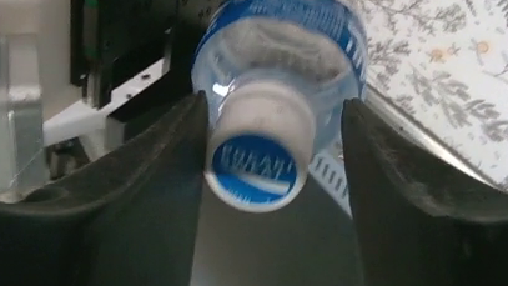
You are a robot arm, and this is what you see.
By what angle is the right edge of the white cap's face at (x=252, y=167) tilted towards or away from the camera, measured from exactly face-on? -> 13° towards the camera
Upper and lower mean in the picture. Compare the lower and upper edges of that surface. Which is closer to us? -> the upper edge
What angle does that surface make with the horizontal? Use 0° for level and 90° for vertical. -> 43°
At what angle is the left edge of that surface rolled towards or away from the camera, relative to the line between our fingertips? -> 8° away from the camera
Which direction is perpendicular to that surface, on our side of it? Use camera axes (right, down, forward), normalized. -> [-0.19, 0.44, -0.88]
